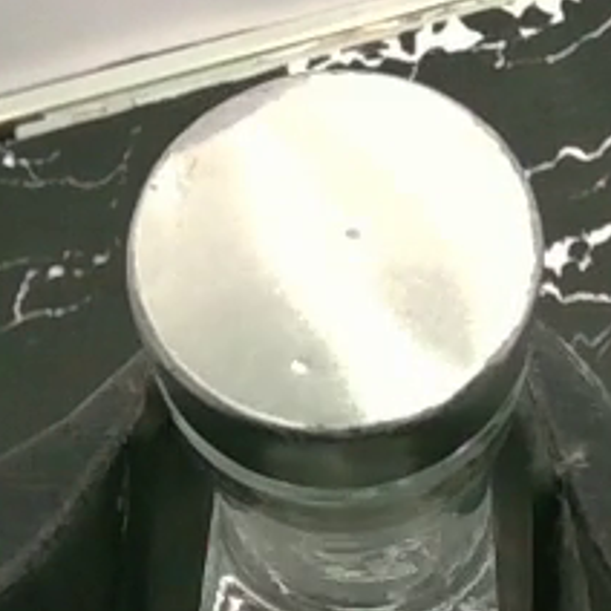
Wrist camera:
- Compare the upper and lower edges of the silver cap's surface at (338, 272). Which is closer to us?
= the lower edge
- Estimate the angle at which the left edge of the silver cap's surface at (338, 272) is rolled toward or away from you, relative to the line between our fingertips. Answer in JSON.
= {"direction": "away", "degrees": 1}
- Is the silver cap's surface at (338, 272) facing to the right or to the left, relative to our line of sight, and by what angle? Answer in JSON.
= {"direction": "left", "degrees": 4}
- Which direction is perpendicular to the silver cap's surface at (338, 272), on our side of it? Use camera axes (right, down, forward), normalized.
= (-0.09, -0.37, -0.93)
